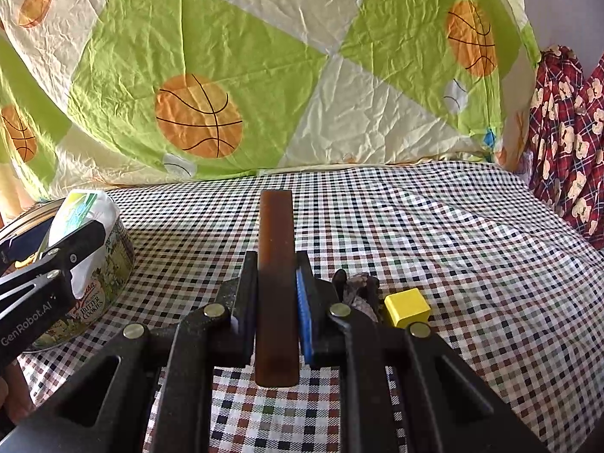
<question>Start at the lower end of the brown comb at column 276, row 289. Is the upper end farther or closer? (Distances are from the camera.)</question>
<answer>farther</answer>
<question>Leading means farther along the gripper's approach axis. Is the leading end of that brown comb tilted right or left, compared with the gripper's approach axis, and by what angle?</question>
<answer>0°</answer>
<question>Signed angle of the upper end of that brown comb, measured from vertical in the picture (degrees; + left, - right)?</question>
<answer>0</answer>
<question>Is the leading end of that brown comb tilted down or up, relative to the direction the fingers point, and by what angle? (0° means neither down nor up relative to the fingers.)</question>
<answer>34° up</answer>
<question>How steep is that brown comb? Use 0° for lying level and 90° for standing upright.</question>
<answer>24°</answer>
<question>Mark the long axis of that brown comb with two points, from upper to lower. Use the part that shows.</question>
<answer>column 276, row 189 and column 277, row 387</answer>
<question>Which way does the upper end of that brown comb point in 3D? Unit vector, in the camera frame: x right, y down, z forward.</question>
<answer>[-0.07, -0.83, 0.55]</answer>
